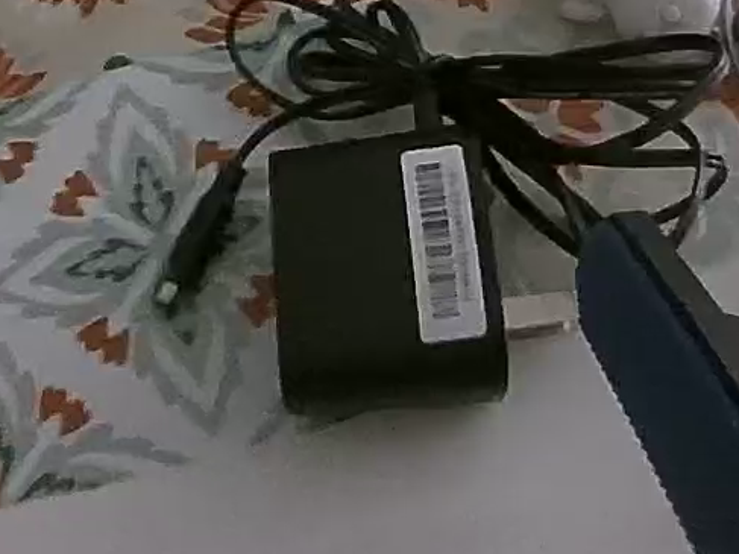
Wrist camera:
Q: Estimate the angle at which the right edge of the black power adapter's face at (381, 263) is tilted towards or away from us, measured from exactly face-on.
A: 3° towards
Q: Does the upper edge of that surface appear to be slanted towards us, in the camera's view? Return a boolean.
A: False
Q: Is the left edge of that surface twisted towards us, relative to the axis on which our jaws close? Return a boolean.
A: False
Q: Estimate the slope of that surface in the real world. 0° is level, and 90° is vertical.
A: 10°
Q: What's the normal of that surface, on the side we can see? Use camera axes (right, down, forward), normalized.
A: x=-0.07, y=-0.24, z=-0.97
